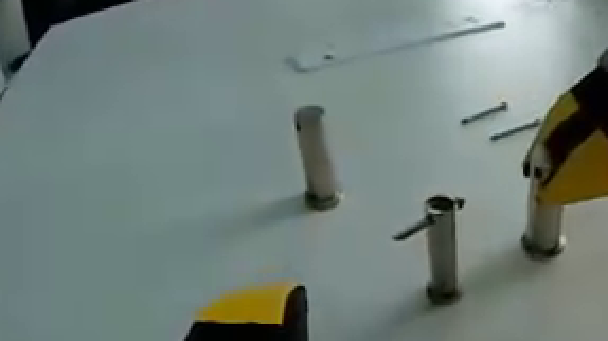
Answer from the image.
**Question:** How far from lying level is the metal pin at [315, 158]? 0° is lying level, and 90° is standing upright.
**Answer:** 89°

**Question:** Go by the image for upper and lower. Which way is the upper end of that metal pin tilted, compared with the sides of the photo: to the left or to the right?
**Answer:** left

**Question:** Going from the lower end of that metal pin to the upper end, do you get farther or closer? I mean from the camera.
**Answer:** closer

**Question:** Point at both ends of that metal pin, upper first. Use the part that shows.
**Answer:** [305, 107] and [327, 209]

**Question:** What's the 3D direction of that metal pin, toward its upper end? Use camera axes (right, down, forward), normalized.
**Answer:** (-0.18, -0.80, -0.57)

